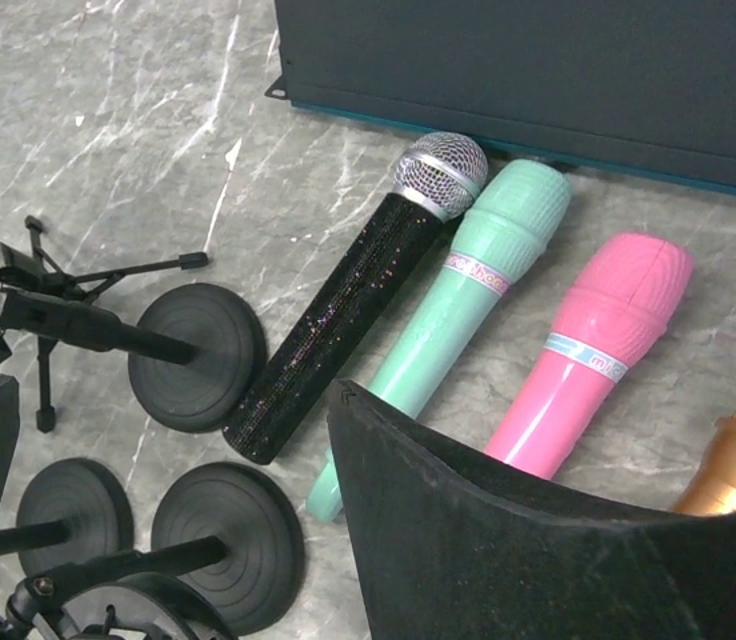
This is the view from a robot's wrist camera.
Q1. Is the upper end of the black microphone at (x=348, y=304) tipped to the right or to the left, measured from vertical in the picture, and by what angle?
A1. 36 deg to the right

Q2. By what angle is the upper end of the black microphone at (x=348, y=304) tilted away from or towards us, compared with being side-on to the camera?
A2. 2 deg towards us

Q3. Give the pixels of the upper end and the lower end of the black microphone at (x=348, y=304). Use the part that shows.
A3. (x=469, y=138) and (x=239, y=453)

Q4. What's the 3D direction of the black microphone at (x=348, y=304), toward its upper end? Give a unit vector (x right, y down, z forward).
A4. x=0.58, y=-0.81, z=-0.04

